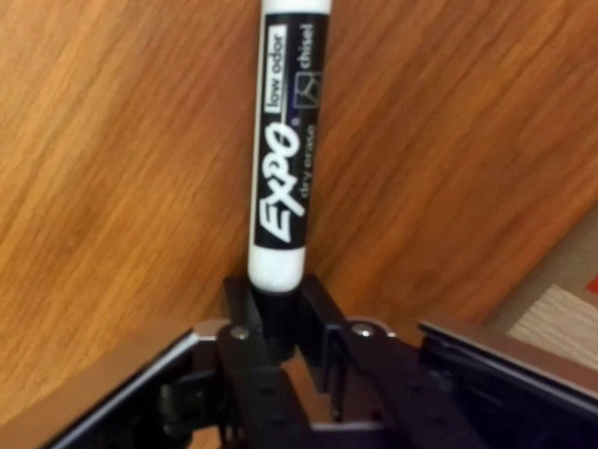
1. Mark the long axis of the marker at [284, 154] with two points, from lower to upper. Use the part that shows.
[273, 293] and [296, 0]
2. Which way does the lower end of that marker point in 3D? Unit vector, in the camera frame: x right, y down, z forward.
(-0.08, 0.96, 0.28)
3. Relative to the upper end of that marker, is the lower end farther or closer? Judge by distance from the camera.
farther
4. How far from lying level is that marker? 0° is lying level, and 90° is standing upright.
0 deg
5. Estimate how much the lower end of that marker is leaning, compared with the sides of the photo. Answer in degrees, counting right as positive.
-4
